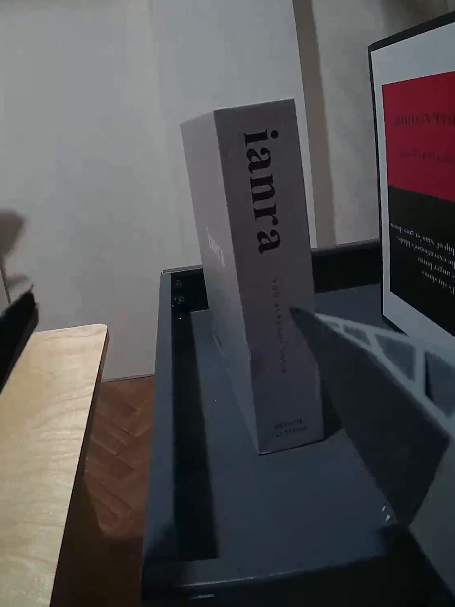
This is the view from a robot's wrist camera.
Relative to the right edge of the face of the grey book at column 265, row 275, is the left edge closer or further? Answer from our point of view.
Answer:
closer
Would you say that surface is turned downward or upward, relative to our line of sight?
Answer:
downward
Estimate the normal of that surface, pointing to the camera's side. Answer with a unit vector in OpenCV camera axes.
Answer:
[0.25, 0.39, -0.89]
